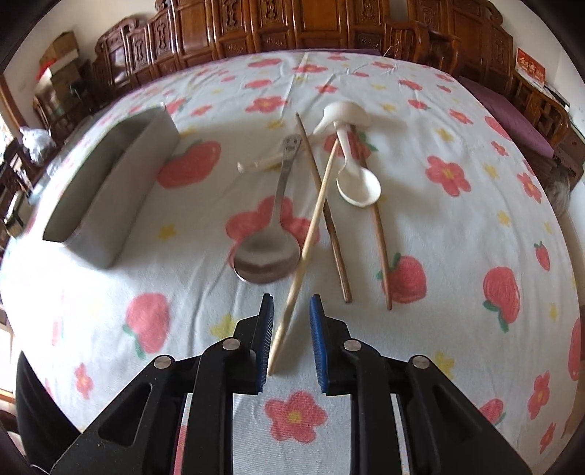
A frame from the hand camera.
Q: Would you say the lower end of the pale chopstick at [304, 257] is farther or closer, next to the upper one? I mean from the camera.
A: closer
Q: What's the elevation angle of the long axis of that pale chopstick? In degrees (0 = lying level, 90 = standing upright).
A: 2 deg
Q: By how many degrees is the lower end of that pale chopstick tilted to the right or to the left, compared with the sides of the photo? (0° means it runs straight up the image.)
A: 16 deg to the left
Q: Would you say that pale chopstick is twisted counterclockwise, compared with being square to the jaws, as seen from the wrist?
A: no
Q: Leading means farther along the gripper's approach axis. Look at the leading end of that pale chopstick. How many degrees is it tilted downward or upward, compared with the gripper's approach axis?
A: 51 deg upward
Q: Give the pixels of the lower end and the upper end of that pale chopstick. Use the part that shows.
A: [268, 375] and [337, 139]
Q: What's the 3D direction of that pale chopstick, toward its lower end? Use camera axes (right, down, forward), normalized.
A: (-0.28, 0.86, -0.43)
